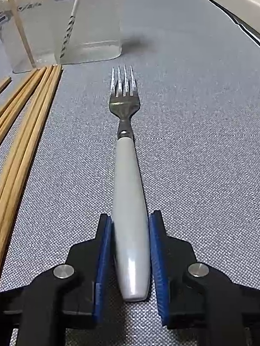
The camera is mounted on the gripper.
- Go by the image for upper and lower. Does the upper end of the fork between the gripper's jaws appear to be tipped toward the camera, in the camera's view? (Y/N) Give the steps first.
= Ends: upper x=122, y=67; lower x=134, y=301
Axis, lower to upper (right, down, forward): (-0.04, -0.72, 0.69)
Result: N
